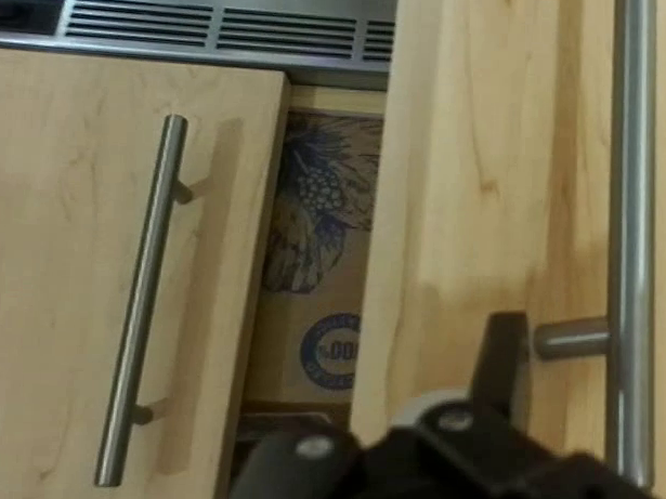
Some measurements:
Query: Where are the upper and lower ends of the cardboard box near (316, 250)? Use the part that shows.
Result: (338, 86) and (294, 415)
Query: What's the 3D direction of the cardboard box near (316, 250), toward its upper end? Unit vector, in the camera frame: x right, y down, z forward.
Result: x=0.11, y=-0.94, z=0.33
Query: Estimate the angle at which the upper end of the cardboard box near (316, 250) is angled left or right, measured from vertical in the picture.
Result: 8 deg right
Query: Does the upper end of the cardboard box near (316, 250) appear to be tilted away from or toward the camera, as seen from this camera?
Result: Away
